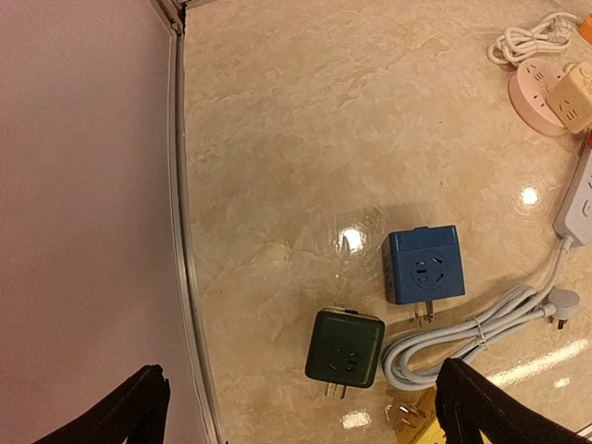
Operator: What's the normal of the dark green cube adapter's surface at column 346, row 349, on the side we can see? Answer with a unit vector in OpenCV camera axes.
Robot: x=-0.16, y=-0.19, z=-0.97
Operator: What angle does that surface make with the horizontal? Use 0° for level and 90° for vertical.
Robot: 2°
